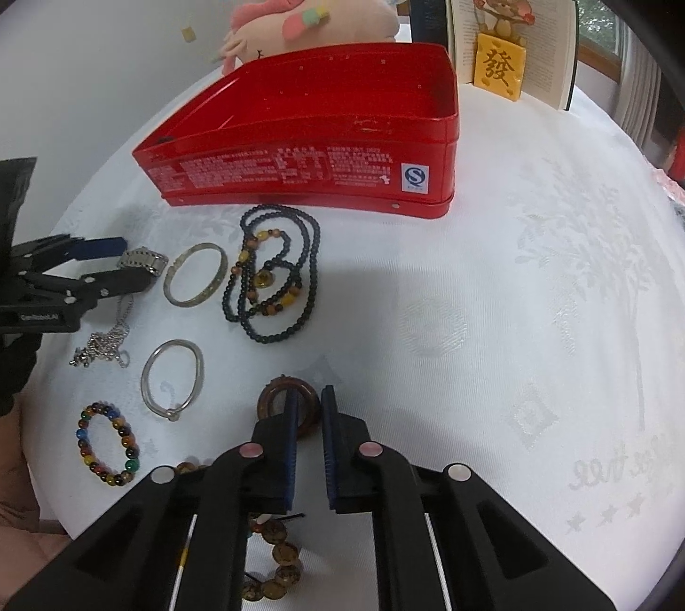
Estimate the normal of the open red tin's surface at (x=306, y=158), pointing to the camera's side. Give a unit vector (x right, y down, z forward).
[-0.29, 0.85, -0.44]
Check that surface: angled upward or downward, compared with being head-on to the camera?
down
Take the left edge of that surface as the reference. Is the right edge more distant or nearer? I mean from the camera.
nearer
